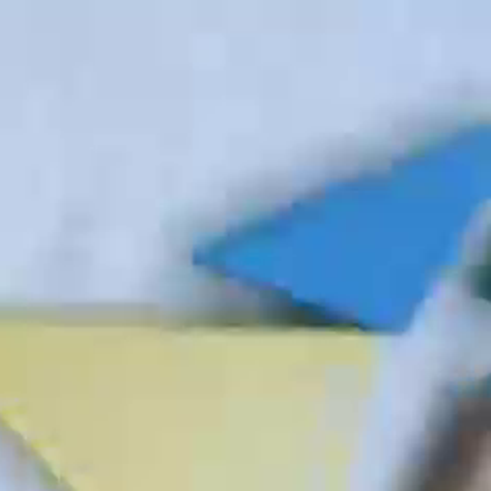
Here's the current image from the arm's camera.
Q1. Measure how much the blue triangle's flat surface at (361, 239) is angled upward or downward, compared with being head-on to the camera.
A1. 2 deg down

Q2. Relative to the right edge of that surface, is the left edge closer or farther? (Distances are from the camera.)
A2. closer

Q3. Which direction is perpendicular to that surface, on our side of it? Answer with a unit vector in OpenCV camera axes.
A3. [0.37, 0.02, -0.93]

